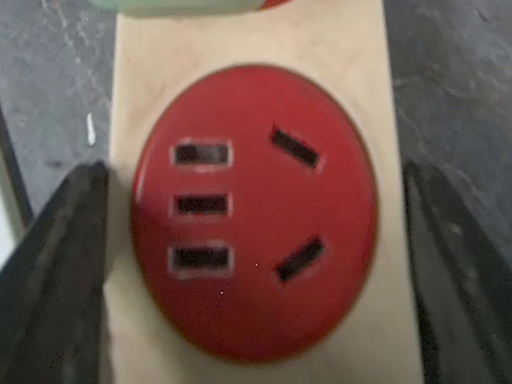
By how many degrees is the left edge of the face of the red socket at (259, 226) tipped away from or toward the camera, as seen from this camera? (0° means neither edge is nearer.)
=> Away by 3 deg.
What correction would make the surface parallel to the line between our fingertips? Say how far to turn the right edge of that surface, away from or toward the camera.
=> Turn it away from the camera by 3 deg.
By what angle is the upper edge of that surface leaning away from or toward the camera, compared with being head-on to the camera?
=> Toward by 7 deg.
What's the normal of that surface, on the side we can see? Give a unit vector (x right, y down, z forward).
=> (-0.05, 0.09, -0.99)
